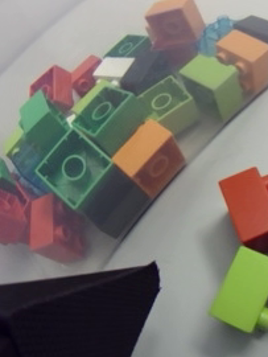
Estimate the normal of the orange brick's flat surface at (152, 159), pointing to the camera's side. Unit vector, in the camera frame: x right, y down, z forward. [0.61, 0.55, -0.58]
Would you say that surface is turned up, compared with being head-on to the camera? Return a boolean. False
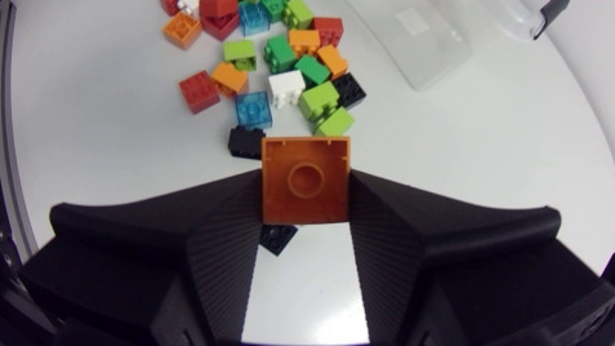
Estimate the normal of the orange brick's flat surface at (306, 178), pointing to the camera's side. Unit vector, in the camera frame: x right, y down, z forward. [0.00, 0.13, -0.99]
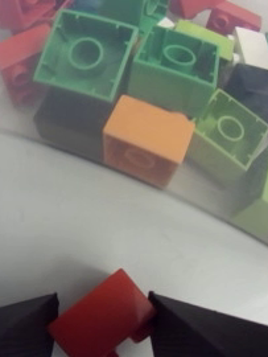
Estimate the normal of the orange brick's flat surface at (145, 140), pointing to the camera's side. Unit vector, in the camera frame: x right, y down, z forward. [-0.41, 0.85, -0.34]
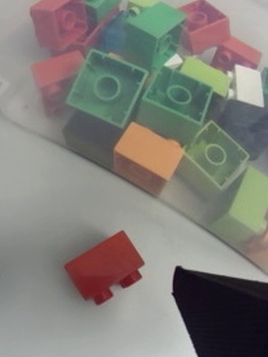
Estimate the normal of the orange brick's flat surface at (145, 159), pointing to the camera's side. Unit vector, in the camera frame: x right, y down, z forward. [-0.49, 0.82, -0.30]
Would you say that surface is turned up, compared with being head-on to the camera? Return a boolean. False
